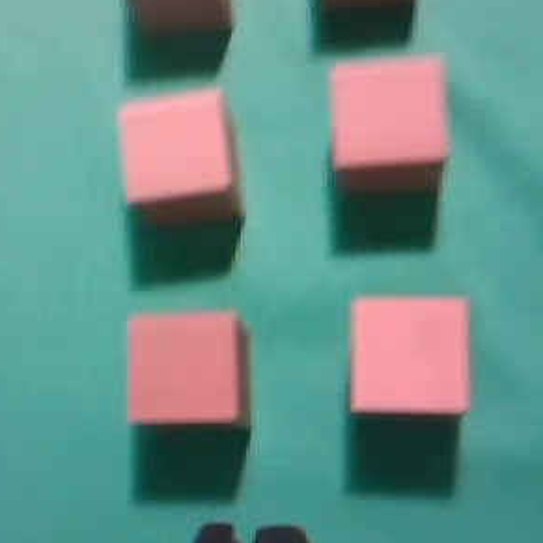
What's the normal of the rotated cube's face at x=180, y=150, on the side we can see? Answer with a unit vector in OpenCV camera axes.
x=-0.16, y=-0.19, z=-0.97
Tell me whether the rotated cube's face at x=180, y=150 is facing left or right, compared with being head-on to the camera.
Left
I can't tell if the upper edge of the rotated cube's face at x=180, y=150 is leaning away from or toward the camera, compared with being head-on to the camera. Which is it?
Away
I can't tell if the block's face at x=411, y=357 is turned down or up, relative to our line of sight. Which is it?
Up
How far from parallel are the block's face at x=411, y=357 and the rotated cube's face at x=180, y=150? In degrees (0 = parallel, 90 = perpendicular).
3 deg
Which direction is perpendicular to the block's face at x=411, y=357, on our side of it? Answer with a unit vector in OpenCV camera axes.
x=-0.12, y=-0.23, z=-0.97
